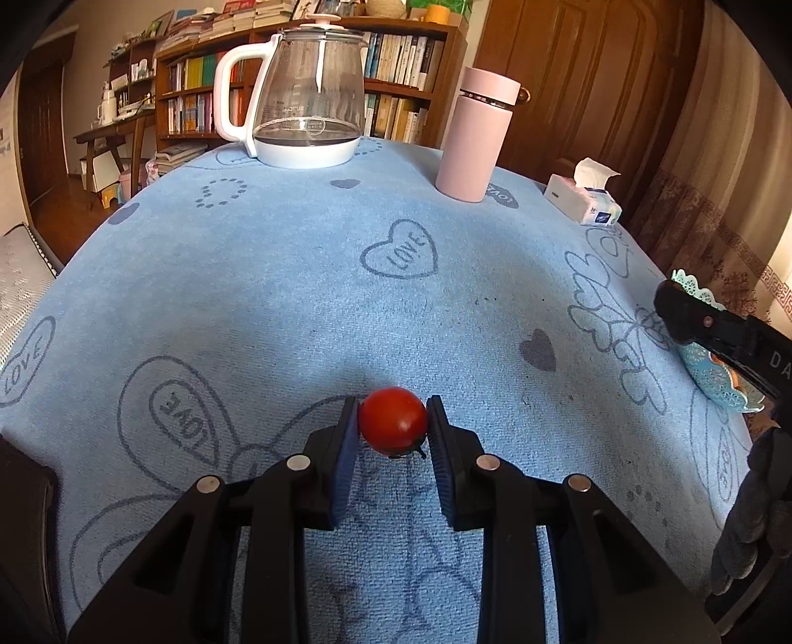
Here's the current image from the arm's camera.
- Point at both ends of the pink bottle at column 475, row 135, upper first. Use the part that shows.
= column 493, row 73 and column 456, row 198
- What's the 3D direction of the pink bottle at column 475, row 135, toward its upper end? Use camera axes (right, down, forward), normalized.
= x=0.17, y=-0.66, z=-0.74
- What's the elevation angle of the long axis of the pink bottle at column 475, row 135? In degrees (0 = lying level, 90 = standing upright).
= 88°.
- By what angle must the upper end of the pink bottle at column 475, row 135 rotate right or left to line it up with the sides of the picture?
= Turn it 16° left.
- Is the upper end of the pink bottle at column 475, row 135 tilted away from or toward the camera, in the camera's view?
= Toward.
